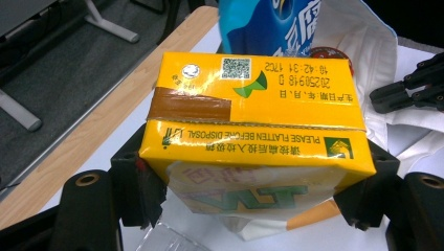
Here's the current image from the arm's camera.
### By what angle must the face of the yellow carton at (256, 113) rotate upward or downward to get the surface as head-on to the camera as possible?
turn it 28 degrees down

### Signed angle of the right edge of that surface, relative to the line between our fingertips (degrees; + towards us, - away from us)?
1

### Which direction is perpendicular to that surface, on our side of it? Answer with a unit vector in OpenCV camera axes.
x=-0.02, y=-0.42, z=-0.91

